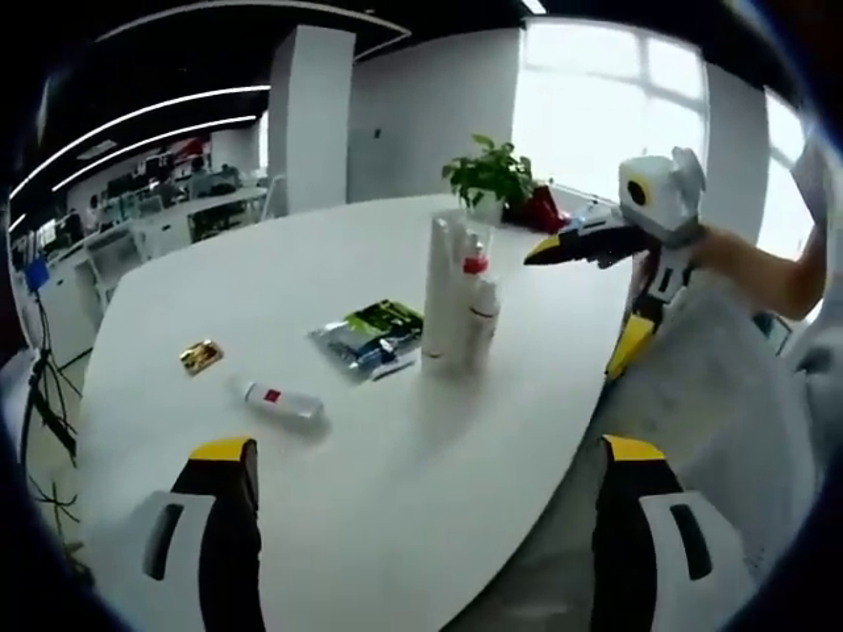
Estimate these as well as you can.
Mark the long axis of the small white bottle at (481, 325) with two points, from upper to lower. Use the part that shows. (489, 278) and (473, 372)
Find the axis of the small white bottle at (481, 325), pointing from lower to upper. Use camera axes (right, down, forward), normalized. [0.04, -0.87, -0.49]
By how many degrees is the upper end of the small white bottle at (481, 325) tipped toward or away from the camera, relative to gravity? Away by 3 deg
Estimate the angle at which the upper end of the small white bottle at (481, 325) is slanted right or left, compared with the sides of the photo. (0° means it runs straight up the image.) Right by 10 deg
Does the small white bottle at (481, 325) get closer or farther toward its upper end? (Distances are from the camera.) Closer
